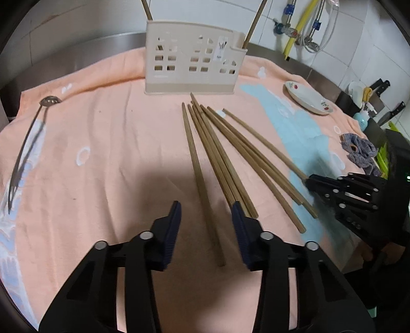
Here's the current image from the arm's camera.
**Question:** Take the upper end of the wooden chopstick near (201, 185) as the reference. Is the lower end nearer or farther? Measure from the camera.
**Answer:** nearer

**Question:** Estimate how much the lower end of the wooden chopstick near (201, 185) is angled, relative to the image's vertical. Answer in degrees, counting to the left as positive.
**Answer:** -14

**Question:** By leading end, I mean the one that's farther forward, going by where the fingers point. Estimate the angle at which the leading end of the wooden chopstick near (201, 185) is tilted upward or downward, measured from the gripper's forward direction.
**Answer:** up by 39 degrees

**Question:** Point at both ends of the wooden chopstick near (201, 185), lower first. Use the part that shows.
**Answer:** (221, 266) and (182, 103)

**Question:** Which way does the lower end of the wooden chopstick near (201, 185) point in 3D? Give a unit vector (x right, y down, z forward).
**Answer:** x=0.22, y=0.80, z=-0.56

